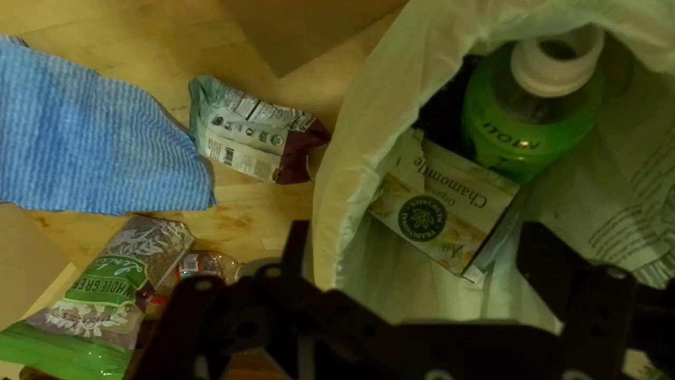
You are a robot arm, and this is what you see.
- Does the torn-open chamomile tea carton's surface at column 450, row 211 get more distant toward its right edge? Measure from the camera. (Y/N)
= N
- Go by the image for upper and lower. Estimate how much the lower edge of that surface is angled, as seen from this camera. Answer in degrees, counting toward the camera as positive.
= 13
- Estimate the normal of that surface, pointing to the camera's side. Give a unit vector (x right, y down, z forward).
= x=-0.44, y=-0.27, z=-0.86
